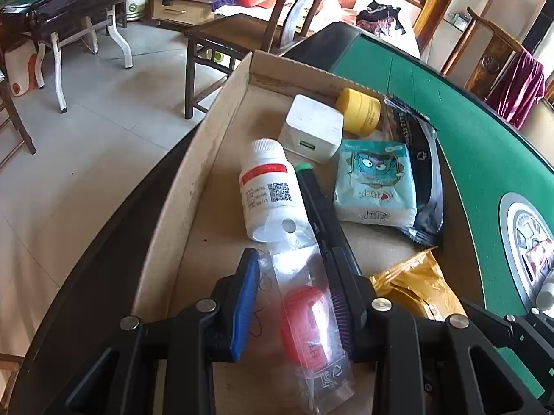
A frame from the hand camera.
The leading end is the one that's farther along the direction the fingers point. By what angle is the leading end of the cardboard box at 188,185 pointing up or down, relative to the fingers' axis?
38 degrees up
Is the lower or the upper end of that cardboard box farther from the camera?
upper
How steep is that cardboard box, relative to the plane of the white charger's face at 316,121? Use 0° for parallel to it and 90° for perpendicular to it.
1 degree
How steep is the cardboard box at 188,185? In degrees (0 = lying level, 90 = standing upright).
1 degree
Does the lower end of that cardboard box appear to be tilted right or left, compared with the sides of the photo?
left
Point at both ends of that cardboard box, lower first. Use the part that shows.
146,320 and 250,56
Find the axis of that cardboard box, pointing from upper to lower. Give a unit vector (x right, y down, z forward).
x=-0.14, y=0.84, z=-0.52
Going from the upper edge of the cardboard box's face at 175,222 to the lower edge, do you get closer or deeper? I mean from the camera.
deeper
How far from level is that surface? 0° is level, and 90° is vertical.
79 degrees
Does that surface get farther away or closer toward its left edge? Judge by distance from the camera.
closer
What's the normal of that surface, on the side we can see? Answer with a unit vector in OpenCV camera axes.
x=0.99, y=0.12, z=-0.06
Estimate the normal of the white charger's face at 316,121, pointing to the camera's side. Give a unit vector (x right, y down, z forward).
x=0.25, y=-0.49, z=-0.84
